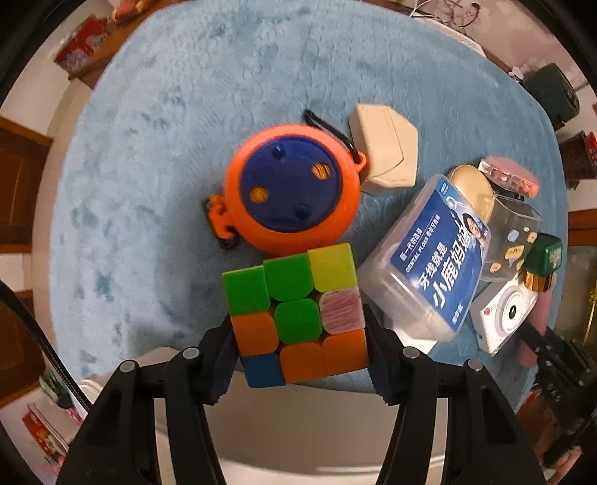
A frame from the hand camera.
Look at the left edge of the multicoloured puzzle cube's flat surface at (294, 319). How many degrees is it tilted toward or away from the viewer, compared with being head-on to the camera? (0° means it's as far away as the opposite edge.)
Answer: 4° away from the viewer
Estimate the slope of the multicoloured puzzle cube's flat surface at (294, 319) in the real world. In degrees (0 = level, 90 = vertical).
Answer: 4°
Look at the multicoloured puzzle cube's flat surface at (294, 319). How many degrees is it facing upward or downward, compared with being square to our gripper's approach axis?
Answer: 18° upward
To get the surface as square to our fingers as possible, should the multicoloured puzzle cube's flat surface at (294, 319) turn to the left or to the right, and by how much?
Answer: Turn it 3° to the right
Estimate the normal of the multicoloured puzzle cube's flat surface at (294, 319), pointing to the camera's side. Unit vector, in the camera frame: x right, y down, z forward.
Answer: (-0.05, -0.08, -1.00)
